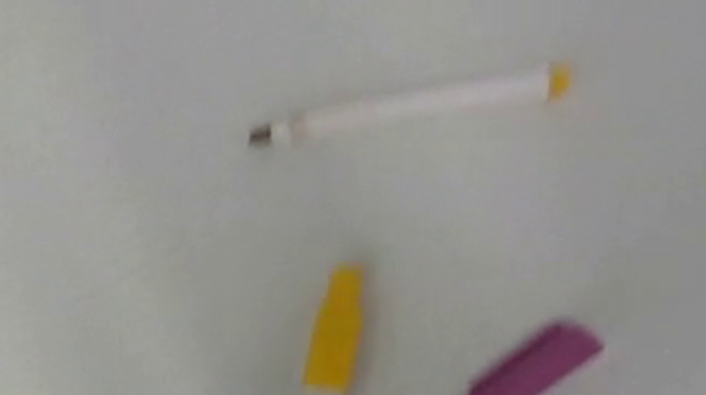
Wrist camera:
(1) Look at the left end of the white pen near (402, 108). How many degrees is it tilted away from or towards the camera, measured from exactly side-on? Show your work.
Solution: Ends: left (249, 135); right (569, 78)
Axis, right to left (right, down, forward): x=-0.98, y=0.14, z=-0.13
Result: 11 deg towards the camera
